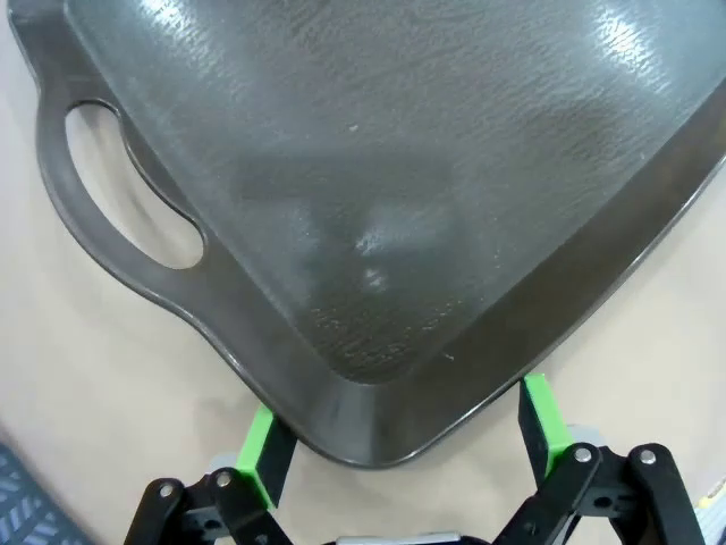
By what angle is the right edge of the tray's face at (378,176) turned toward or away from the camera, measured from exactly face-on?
Away from the camera by 5°.
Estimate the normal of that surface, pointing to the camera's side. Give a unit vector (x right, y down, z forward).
x=0.04, y=0.11, z=-0.99
